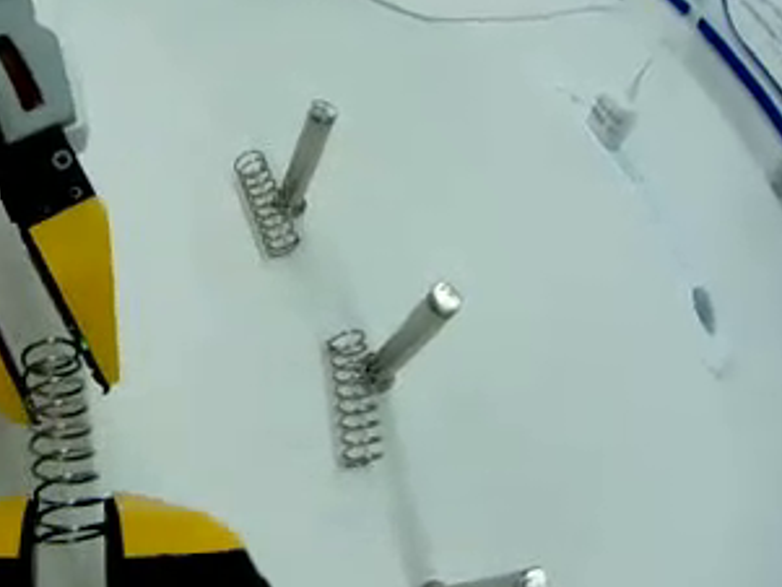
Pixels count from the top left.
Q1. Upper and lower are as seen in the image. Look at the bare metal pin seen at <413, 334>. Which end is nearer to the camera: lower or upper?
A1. Upper.

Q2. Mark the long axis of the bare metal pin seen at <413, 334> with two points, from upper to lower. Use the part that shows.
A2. <453, 287> and <370, 379>

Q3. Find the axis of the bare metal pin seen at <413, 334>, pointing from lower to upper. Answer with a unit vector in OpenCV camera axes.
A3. (0.43, -0.54, -0.72)

